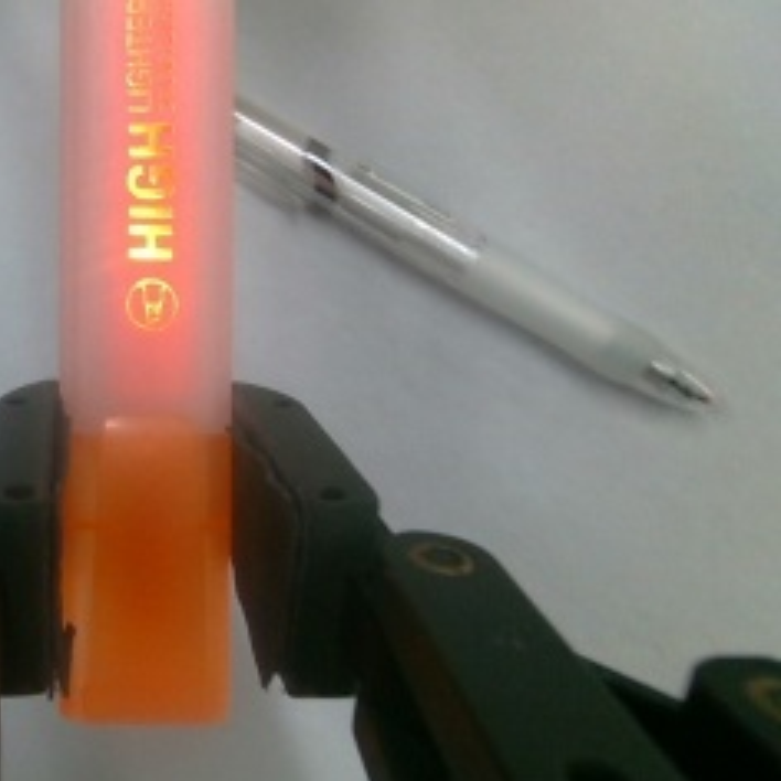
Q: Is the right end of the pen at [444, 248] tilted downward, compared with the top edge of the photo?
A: yes
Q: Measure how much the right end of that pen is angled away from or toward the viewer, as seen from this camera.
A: away by 4 degrees
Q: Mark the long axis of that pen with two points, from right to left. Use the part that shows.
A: [711, 407] and [226, 118]
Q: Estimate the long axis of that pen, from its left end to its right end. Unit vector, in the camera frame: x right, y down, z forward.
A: [0.81, 0.57, 0.12]
